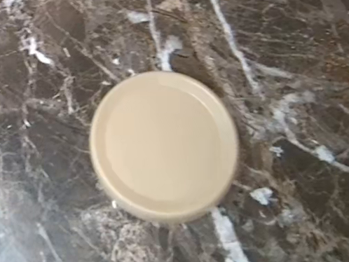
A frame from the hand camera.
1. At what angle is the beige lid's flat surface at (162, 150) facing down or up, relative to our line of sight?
up by 10 degrees
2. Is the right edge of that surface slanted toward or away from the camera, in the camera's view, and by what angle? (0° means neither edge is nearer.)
away by 1 degree
